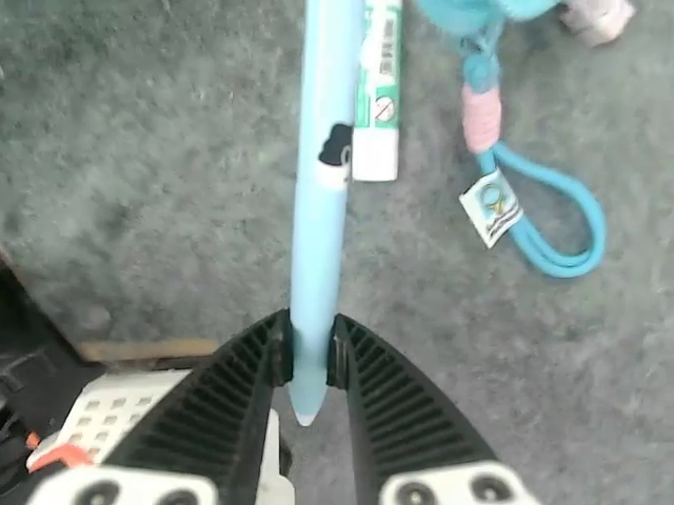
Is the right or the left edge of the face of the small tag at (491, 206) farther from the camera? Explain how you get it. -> Normal (right, down, forward): [0.11, 0.26, -0.96]
Result: Right.
